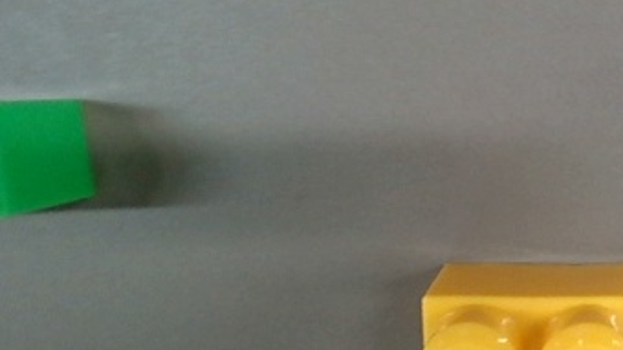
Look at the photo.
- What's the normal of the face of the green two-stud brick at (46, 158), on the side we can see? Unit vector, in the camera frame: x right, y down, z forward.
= [0.93, -0.10, -0.36]
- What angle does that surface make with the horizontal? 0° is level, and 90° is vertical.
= 88°
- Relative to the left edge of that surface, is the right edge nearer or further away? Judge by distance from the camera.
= further away
